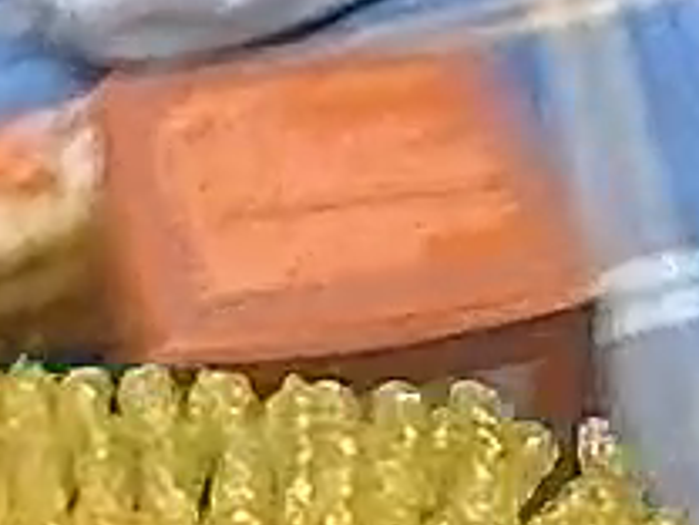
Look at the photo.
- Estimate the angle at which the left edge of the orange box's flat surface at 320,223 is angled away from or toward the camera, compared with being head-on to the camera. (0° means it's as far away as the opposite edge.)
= 1° toward
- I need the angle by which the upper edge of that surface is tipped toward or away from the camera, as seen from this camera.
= 52° away
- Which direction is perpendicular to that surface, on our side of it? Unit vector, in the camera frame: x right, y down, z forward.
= (0.02, -0.77, -0.63)
